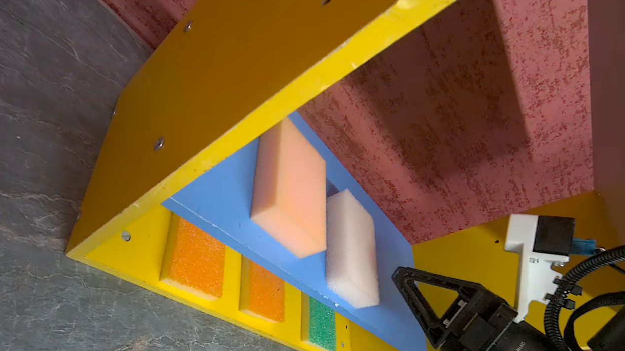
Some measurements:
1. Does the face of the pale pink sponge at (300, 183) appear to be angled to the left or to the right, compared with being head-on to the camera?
right
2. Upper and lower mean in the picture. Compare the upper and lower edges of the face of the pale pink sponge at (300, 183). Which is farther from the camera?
upper
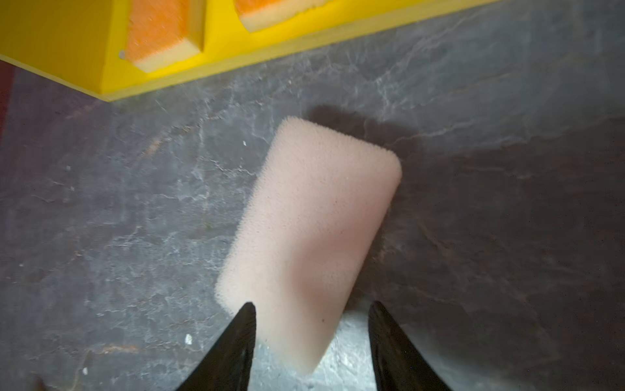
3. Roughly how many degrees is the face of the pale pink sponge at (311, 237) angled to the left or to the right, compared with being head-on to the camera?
19° left
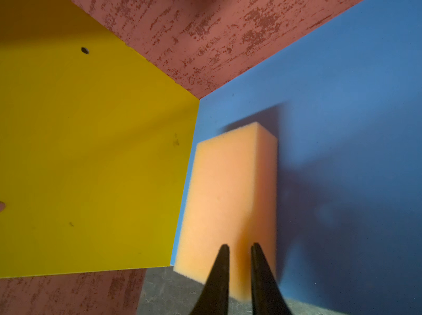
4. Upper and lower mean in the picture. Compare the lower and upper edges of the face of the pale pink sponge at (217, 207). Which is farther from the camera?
upper
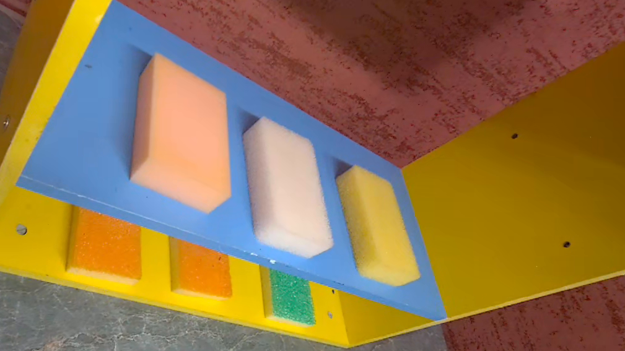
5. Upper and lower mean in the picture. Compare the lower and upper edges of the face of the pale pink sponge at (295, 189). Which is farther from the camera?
upper
